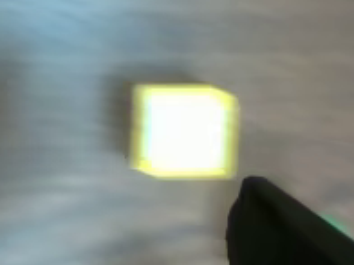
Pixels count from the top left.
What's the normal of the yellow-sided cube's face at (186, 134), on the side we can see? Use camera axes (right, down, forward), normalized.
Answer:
[0.36, 0.29, -0.89]
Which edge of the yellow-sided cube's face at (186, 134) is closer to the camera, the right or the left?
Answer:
Left
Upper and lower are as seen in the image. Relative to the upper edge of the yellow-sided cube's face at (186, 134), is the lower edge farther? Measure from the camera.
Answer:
Yes
